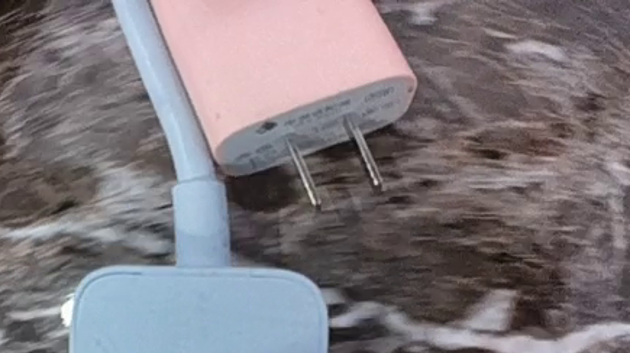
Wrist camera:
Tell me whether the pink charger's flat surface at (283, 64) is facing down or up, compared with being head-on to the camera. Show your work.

Normal (right, down, forward): [0.00, -0.24, -0.97]
Result: Up

